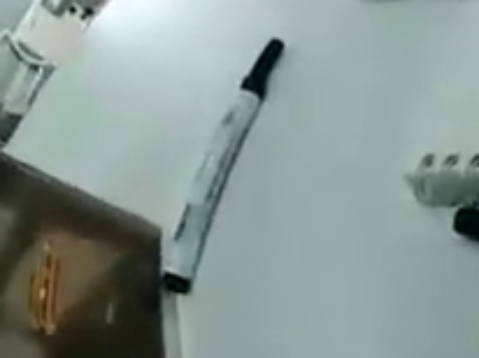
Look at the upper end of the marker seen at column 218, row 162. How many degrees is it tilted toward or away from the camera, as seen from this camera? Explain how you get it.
Ends: upper column 281, row 41; lower column 171, row 291
Axis, lower to upper (right, down, forward): [0.38, -0.90, 0.19]
Result: Away from the camera by 13°.
